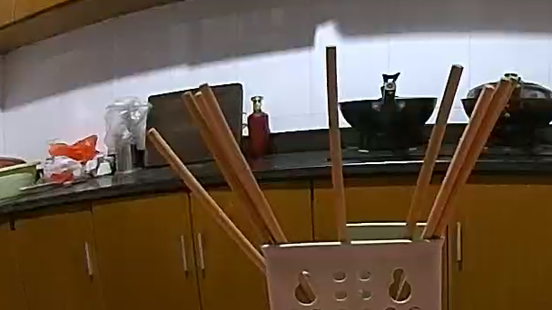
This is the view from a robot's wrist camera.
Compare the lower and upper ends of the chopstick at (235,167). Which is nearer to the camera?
upper
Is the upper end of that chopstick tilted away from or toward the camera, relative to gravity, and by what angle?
toward by 7°
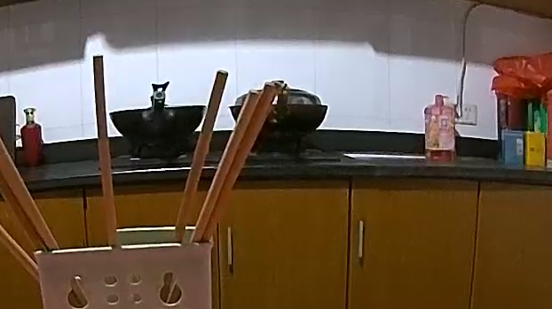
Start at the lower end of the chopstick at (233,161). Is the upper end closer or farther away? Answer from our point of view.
closer
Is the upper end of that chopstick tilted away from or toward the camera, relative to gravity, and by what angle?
toward by 17°
